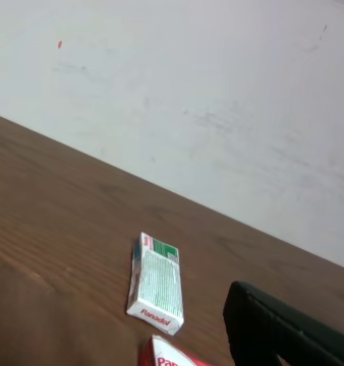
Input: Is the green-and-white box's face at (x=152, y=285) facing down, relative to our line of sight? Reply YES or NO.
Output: NO
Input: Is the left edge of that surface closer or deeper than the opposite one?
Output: closer
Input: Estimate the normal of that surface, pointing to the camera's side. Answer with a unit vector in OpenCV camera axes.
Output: (0.45, -0.82, -0.35)
